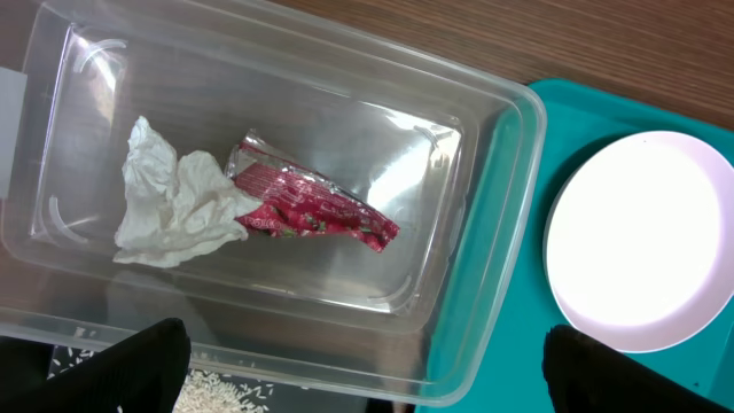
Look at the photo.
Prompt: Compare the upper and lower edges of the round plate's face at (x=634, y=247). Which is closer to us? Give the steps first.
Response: Normal (right, down, forward): [0.10, 0.10, -0.99]
Result: Upper

